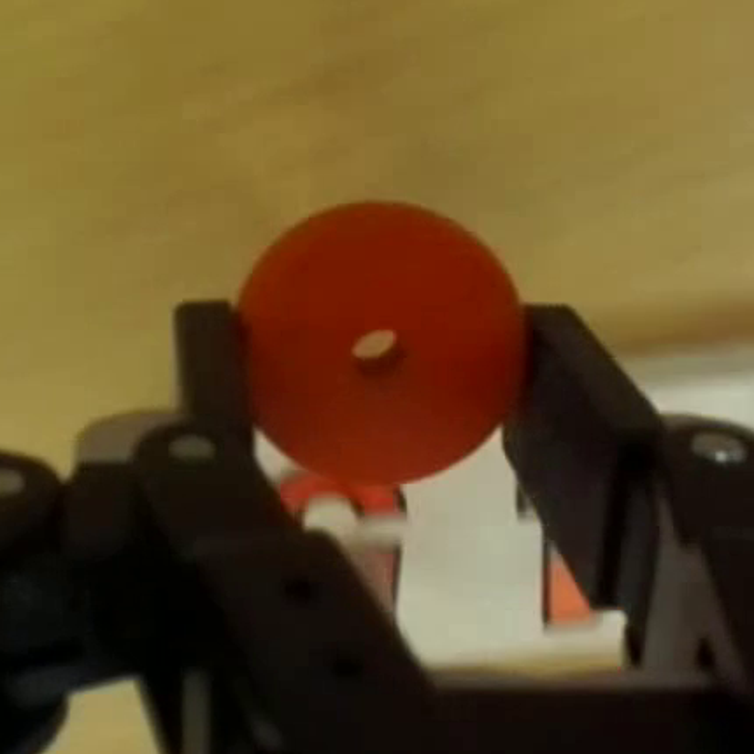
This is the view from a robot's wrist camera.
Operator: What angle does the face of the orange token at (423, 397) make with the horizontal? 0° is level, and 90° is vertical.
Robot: 13 degrees
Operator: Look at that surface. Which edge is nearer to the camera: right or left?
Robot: left
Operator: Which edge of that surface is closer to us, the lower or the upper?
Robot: upper
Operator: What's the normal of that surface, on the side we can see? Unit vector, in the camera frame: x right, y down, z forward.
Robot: [0.19, 0.32, -0.93]
